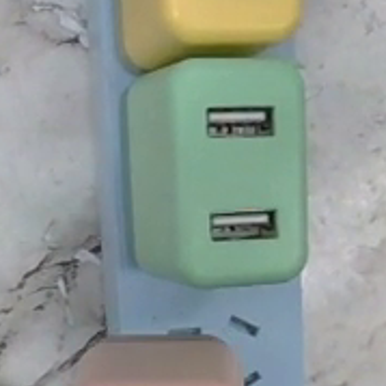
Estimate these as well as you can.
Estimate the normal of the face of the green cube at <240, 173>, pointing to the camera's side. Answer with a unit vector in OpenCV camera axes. x=0.25, y=0.00, z=-0.97
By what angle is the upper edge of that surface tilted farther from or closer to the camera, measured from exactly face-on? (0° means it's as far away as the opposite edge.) 1 degree farther.
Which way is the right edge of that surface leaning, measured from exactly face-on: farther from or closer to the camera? Farther.
